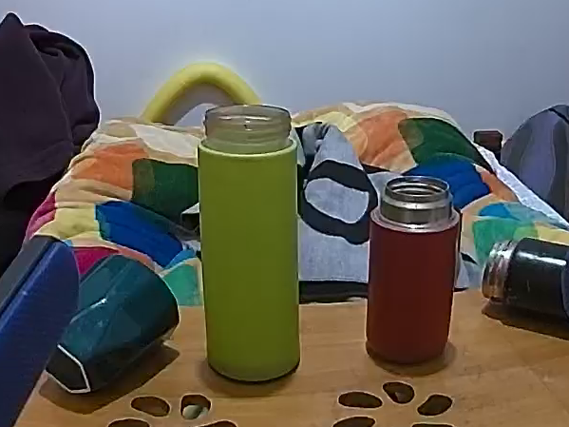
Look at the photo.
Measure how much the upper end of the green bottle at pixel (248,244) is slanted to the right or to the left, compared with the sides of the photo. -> 0 degrees
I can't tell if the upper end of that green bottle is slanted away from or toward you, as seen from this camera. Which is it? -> toward me
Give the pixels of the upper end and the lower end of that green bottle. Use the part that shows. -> (251,105) and (249,381)
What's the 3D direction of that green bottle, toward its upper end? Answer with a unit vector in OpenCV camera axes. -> x=0.03, y=-0.94, z=-0.34
